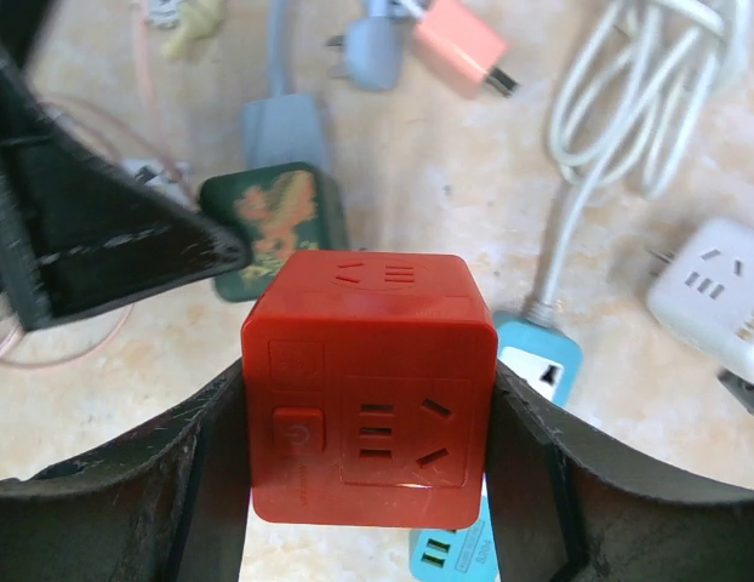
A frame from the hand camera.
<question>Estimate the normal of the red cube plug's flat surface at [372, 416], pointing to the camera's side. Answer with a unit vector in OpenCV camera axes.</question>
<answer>[-0.02, 0.32, -0.95]</answer>
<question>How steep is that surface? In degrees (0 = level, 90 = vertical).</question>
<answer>14 deg.</answer>
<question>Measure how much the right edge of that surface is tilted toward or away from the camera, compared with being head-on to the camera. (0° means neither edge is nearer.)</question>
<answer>2 deg toward the camera.</answer>
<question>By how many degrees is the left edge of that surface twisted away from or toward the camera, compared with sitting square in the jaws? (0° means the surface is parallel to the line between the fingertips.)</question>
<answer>0 deg.</answer>
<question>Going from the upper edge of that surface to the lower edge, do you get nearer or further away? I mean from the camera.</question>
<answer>Further away.</answer>
